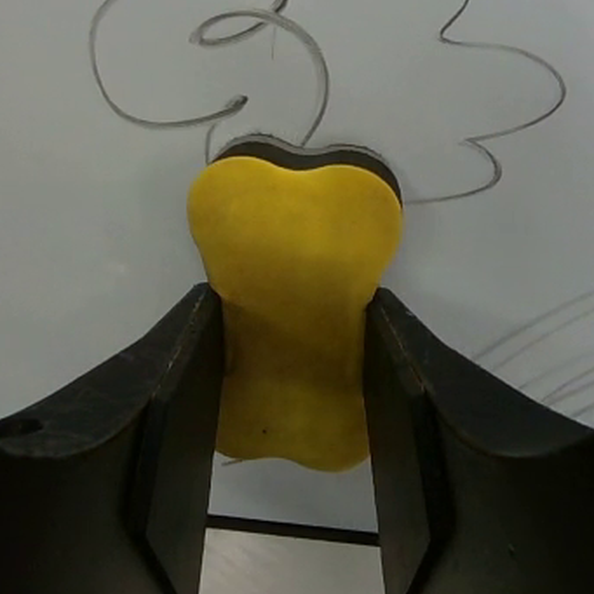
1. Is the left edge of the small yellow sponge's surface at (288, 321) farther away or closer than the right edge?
farther away
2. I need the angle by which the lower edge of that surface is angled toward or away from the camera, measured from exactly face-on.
29 deg away from the camera
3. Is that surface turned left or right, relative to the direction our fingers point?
left
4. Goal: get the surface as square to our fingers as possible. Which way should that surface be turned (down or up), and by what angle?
turn it 30 deg down
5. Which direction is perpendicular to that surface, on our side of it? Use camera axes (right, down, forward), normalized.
[-0.12, 0.44, -0.89]
